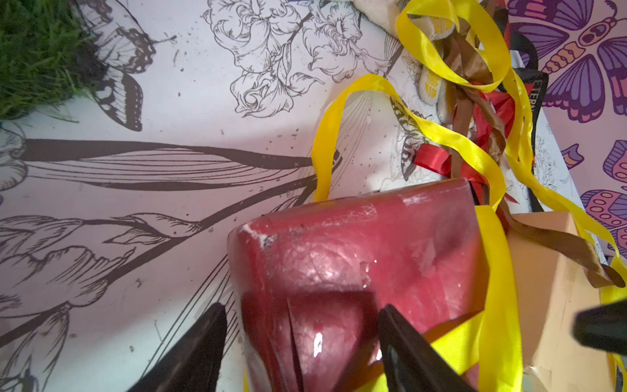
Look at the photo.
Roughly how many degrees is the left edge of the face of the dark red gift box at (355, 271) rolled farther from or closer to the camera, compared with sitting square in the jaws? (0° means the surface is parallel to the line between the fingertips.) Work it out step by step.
Normal (right, down, forward): (0.45, -0.13, -0.89)
Line between the fingertips: (1.00, 0.00, 0.05)
Result: Closer by 24°

